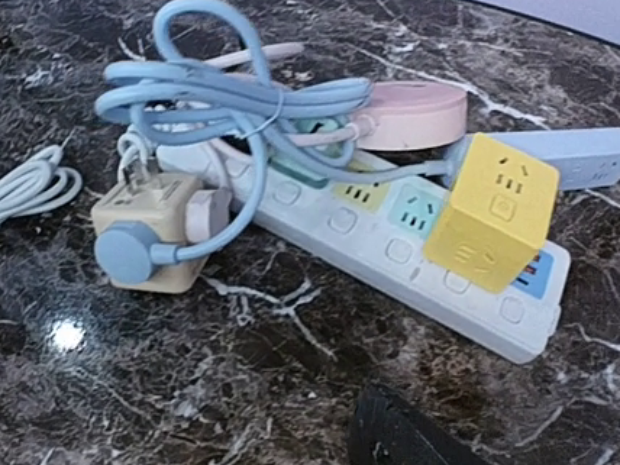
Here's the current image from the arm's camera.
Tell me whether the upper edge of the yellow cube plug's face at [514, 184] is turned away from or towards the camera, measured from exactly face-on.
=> Away
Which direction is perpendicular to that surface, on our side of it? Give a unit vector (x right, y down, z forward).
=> (0.06, -0.48, -0.87)
